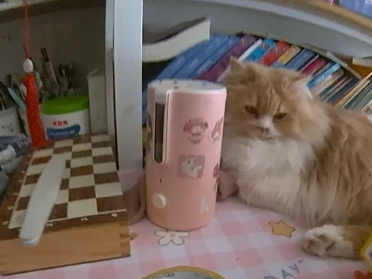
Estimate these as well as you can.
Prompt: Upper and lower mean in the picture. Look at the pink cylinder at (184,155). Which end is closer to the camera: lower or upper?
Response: upper

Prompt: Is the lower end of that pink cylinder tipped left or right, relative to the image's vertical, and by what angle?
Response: left by 3 degrees

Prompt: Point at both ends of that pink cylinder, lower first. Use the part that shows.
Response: (180,231) and (187,80)

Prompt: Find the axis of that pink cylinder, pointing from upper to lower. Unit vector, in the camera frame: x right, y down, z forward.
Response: (-0.05, 0.94, 0.32)

